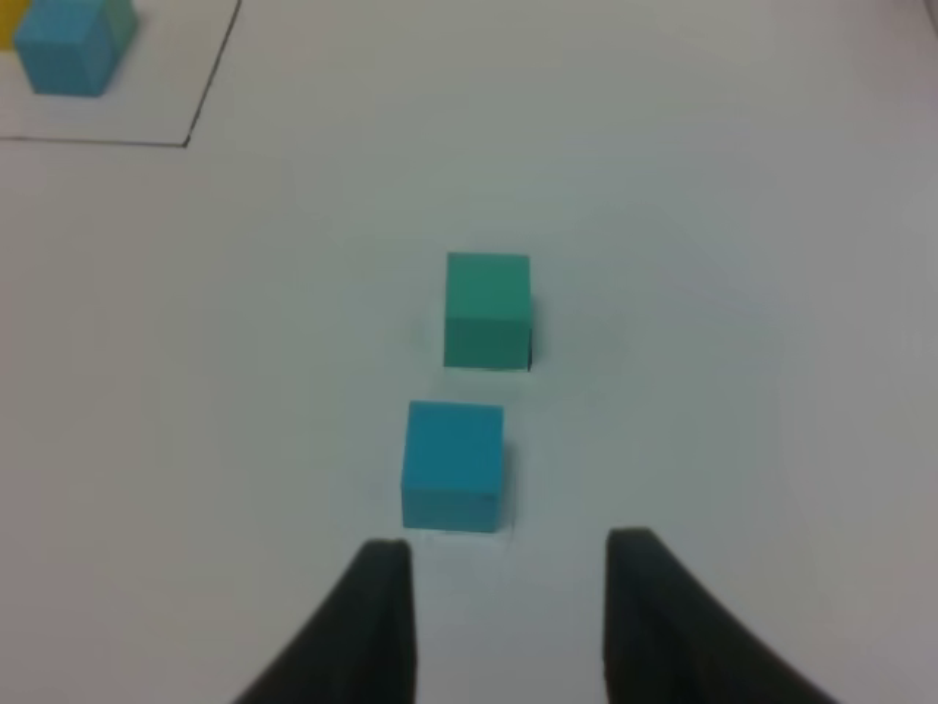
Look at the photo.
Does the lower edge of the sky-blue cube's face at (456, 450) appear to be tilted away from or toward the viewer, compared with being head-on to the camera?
toward the viewer
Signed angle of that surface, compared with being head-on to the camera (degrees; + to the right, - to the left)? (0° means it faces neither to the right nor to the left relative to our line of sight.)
4
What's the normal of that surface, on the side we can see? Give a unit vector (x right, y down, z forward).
(0.07, -0.57, -0.82)
